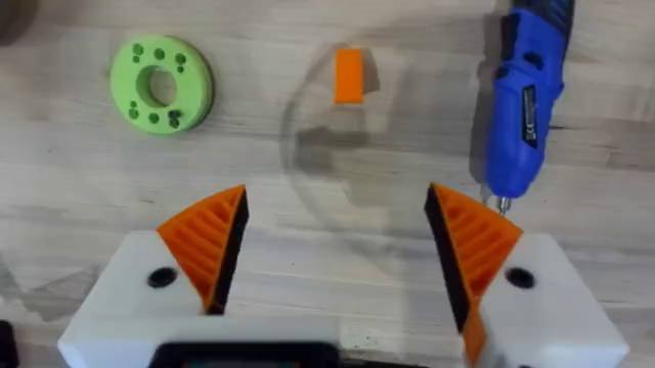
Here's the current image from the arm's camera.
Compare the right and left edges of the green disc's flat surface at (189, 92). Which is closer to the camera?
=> right
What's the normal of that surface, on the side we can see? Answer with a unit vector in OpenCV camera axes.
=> [-0.08, 0.27, -0.96]
